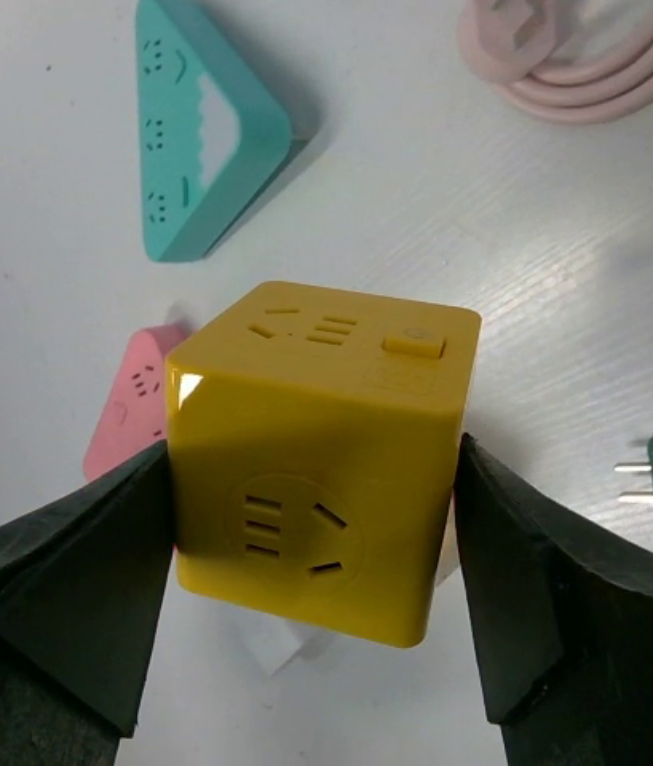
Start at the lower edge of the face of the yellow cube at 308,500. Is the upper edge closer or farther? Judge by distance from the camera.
Closer.
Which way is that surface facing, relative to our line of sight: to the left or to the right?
To the left.
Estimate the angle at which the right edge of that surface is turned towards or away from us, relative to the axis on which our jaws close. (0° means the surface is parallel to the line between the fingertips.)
Towards us by 13°.
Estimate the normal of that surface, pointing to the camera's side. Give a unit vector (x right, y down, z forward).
(-0.26, 0.41, -0.87)
